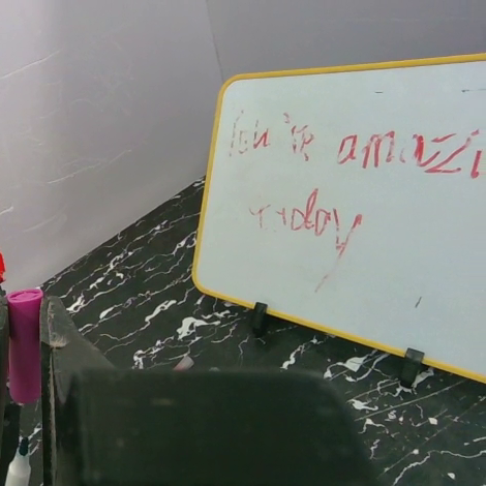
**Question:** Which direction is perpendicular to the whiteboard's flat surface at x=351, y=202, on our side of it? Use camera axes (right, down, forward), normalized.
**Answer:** (-0.45, 0.06, -0.89)

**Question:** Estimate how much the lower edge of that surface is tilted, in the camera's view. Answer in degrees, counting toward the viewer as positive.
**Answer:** 0

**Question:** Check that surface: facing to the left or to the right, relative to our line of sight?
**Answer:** left

